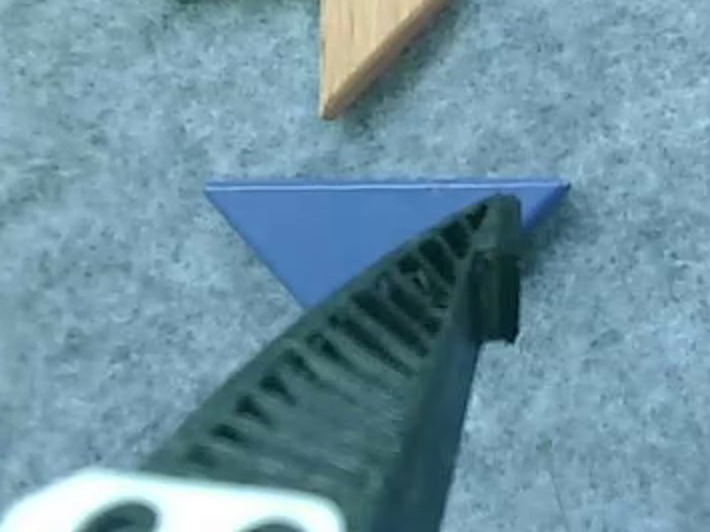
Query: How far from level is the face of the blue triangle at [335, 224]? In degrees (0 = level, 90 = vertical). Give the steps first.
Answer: Normal (right, down, forward): (-0.38, 0.13, -0.92)
Up: (-0.38, 0.11, -0.92)
Result: 1 deg
